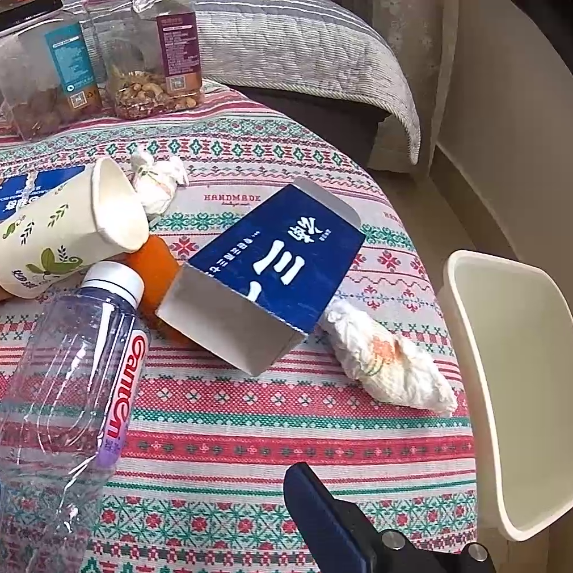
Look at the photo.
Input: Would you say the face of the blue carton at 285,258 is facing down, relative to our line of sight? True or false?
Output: false
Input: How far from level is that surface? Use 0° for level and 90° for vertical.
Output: 14 degrees
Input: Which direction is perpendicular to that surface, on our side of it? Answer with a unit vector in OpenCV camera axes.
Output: (0.38, -0.65, -0.65)
